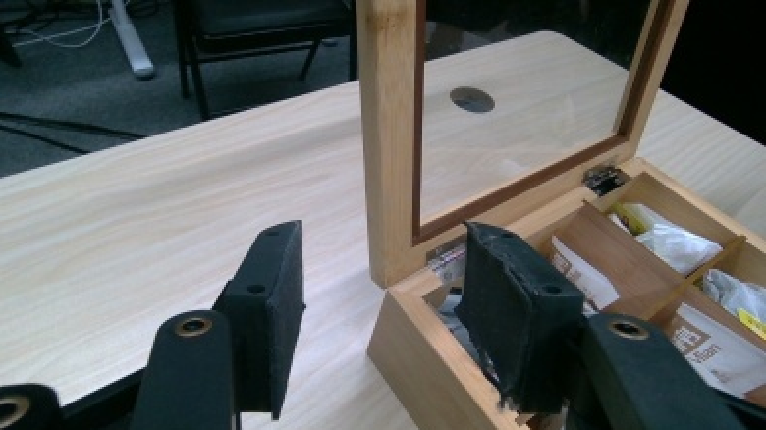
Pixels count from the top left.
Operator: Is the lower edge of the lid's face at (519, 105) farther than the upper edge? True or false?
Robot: True
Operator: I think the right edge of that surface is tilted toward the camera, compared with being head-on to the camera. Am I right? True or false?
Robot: False
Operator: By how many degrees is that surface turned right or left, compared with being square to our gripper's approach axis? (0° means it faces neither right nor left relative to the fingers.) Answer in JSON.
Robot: {"direction": "right", "degrees": 35}
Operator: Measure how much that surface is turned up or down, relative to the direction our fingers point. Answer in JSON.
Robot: {"direction": "down", "degrees": 14}
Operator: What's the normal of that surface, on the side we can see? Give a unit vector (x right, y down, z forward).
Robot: (0.61, 0.40, -0.68)
